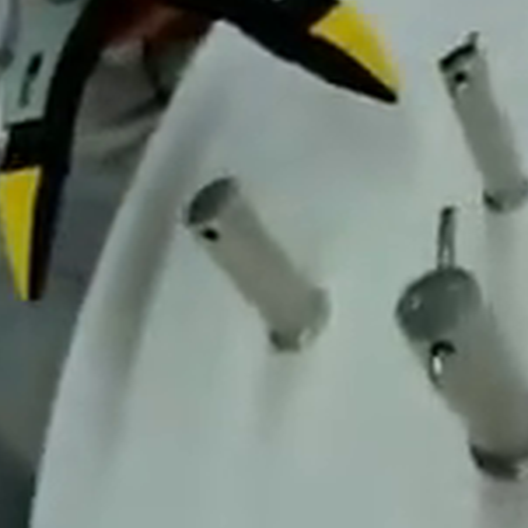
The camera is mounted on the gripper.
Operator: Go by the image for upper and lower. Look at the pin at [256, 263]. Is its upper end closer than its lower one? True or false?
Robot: true
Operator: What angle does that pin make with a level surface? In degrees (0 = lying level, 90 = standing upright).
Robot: 89°
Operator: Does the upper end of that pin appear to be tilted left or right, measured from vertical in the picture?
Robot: left
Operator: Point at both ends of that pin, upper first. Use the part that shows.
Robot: [201, 191] and [314, 335]
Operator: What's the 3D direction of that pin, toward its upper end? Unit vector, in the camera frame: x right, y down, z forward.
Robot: [-0.52, -0.62, -0.59]
